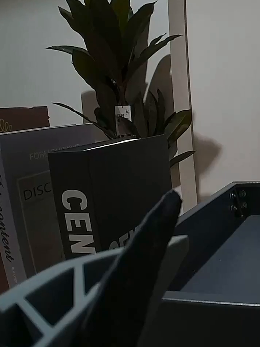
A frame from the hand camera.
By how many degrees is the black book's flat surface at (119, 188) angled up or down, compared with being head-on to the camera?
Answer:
0°
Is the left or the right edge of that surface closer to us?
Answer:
left
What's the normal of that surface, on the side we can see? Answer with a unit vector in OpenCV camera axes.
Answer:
x=0.83, y=-0.01, z=-0.55
